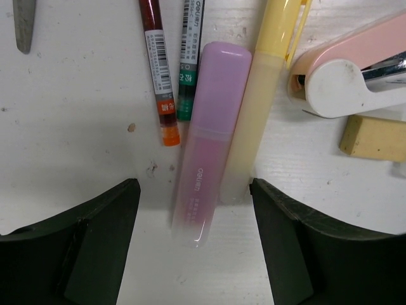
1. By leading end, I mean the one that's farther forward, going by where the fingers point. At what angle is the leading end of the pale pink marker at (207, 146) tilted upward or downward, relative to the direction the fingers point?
Up by 61°
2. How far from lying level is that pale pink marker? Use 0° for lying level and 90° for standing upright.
3°
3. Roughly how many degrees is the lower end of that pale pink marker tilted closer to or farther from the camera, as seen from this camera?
Farther by 23°
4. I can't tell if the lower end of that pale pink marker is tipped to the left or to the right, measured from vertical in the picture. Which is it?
Left
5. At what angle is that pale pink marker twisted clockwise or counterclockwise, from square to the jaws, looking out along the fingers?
CW by 14°
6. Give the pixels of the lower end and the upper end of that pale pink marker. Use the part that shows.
(185, 245) and (230, 43)
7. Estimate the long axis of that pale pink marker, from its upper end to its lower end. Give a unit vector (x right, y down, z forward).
x=-0.20, y=0.91, z=0.36
